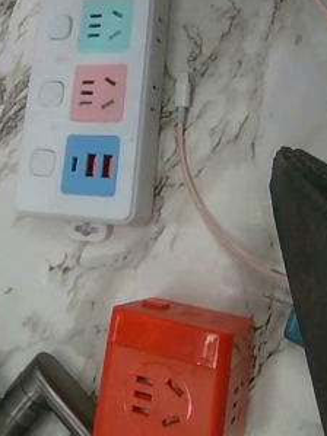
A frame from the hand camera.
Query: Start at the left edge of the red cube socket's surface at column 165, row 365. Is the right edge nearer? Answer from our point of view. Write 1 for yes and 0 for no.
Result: 1
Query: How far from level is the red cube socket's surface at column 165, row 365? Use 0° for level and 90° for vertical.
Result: 1°
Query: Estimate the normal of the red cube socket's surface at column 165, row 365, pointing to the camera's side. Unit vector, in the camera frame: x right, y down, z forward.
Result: x=-0.33, y=-0.03, z=-0.94
